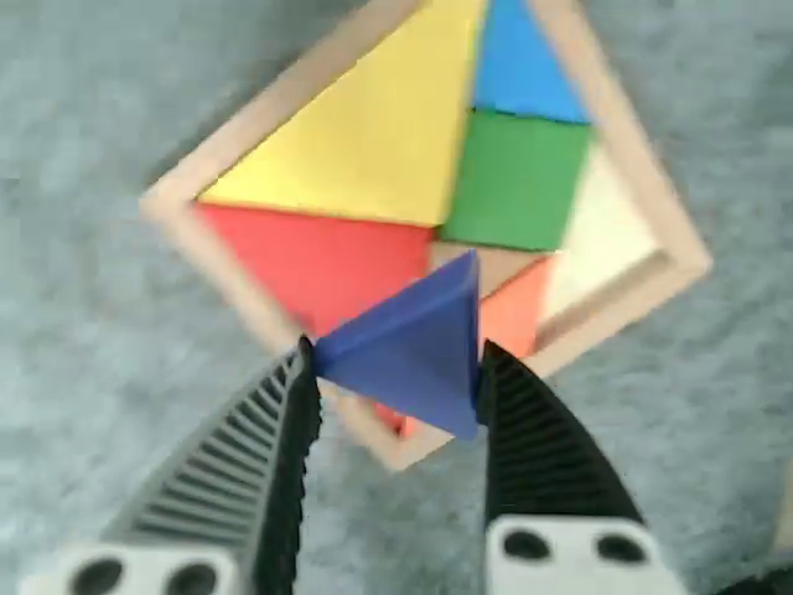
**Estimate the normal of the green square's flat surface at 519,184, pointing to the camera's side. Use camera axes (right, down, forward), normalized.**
x=-0.02, y=0.32, z=-0.95

